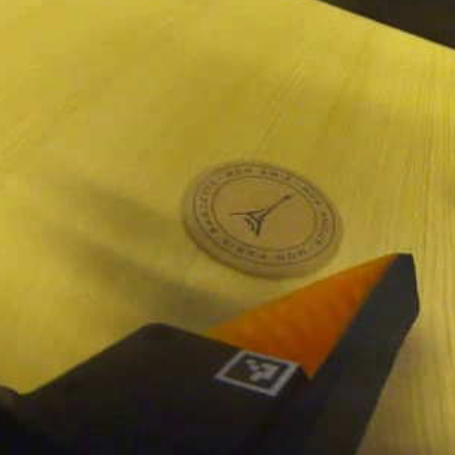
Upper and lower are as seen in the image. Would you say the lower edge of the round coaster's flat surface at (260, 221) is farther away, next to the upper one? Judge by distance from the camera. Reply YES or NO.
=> NO
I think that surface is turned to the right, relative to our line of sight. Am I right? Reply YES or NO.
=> YES
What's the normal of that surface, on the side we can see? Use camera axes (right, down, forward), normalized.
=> x=0.07, y=-0.58, z=-0.81
